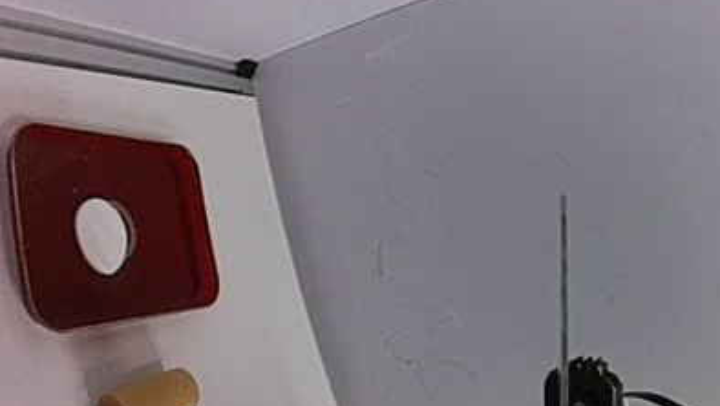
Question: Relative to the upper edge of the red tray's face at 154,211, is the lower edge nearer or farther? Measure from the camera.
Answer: nearer

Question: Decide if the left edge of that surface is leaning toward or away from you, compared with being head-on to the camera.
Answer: toward me

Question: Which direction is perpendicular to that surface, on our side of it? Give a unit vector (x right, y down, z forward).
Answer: (0.87, -0.25, -0.42)

